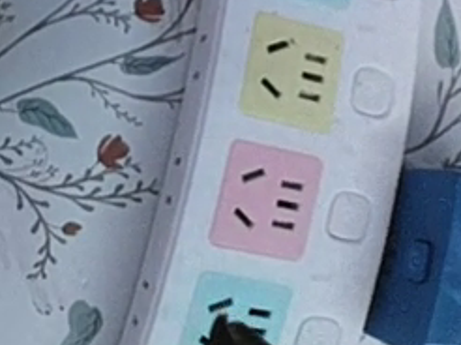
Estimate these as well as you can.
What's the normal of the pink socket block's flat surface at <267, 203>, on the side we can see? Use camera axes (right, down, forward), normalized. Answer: x=0.32, y=0.03, z=-0.95
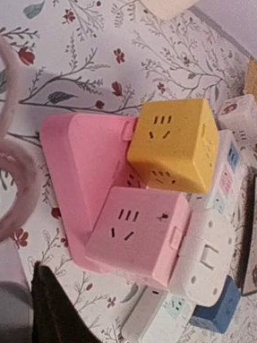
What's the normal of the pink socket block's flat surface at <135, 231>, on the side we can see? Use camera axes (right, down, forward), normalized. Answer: x=-0.45, y=-0.48, z=-0.75
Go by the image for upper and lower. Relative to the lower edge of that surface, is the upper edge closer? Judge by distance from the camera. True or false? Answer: False
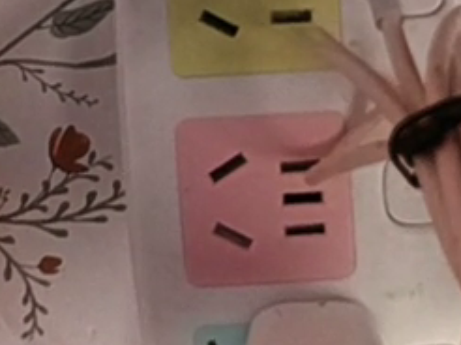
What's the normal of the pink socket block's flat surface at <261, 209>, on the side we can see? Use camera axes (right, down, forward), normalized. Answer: x=-0.12, y=0.11, z=-0.99
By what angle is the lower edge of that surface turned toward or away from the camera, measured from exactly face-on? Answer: Away from the camera by 10°
